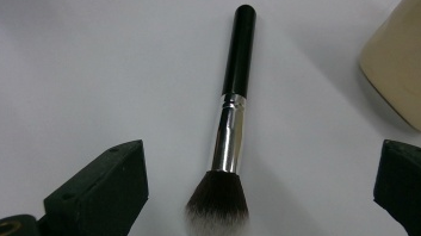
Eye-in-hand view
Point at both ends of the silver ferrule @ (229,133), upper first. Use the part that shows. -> (233,94) and (225,171)
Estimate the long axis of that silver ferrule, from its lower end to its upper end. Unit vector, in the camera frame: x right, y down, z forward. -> x=0.12, y=-0.90, z=0.43
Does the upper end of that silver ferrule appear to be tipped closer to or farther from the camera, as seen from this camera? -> farther
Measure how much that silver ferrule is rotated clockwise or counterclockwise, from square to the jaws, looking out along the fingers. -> 6° CW
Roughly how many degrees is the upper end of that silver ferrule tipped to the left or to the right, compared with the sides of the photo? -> 6° right
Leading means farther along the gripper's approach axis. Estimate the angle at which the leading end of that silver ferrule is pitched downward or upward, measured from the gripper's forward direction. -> 50° up
